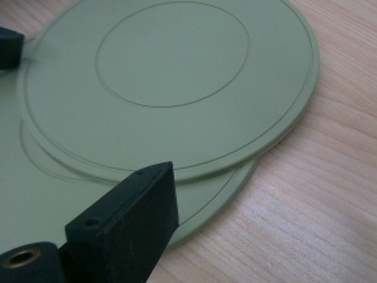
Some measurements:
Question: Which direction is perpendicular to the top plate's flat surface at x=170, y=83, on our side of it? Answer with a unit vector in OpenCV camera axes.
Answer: (-0.22, -0.51, -0.83)

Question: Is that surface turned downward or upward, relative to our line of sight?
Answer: upward

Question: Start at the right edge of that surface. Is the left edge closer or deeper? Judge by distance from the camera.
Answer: deeper

